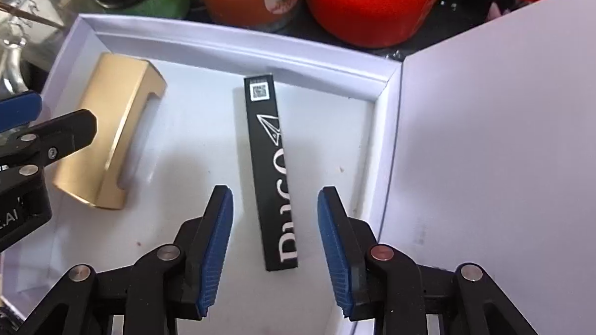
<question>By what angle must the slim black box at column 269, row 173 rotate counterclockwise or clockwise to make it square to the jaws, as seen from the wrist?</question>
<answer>Turn it 9° clockwise</answer>
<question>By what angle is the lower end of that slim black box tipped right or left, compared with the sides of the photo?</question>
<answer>7° right</answer>
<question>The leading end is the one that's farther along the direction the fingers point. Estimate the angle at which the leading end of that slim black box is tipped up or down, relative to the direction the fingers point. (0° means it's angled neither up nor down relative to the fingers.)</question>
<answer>56° up</answer>
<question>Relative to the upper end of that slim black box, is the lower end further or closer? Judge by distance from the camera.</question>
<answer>Closer</answer>
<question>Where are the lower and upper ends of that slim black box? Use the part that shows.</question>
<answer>column 281, row 270 and column 258, row 76</answer>
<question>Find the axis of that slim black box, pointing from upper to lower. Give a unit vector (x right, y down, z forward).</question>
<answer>x=0.14, y=0.98, z=-0.14</answer>
